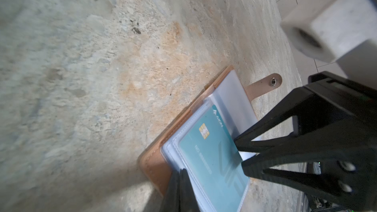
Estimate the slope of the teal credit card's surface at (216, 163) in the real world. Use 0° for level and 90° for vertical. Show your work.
Normal (right, down, forward): [0.64, -0.15, -0.75]
Up: [0.67, -0.16, -0.73]
Result: 2°.

